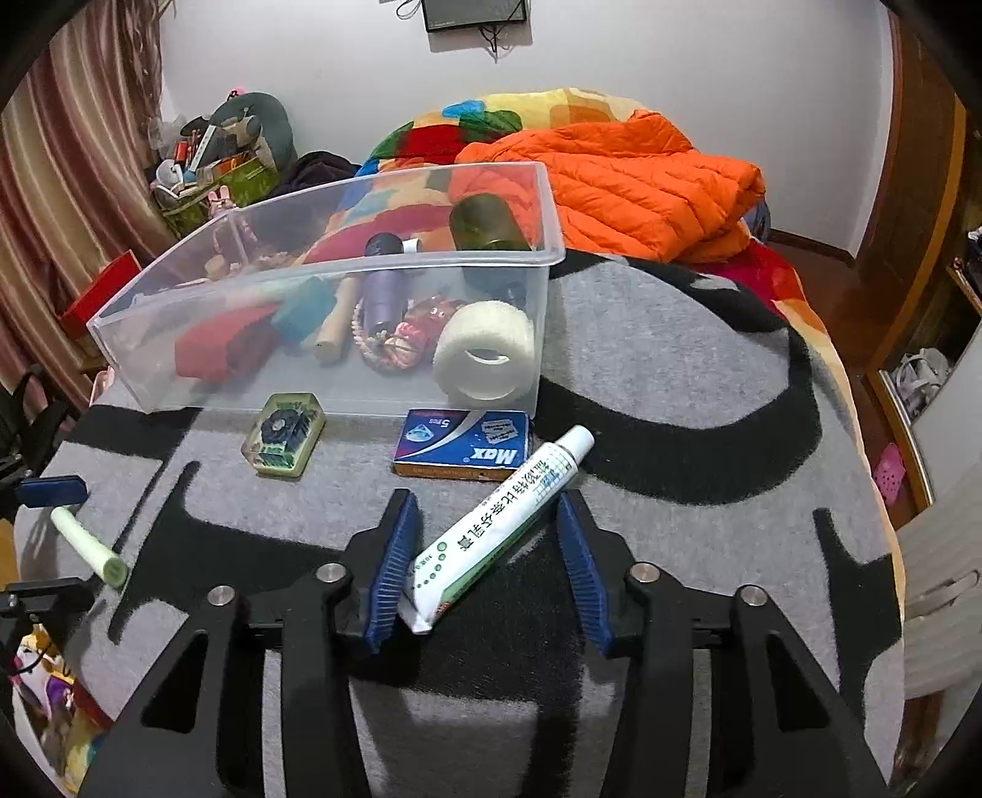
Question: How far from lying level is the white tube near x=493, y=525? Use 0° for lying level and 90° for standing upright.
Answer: 2 degrees

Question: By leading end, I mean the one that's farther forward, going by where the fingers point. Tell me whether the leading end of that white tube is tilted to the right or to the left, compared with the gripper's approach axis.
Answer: Right

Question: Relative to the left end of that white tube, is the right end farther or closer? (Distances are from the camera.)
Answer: Farther

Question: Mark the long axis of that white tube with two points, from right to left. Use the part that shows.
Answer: x=586, y=429 and x=396, y=615

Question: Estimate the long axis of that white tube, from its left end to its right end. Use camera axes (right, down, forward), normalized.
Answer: (0.69, -0.57, 0.44)

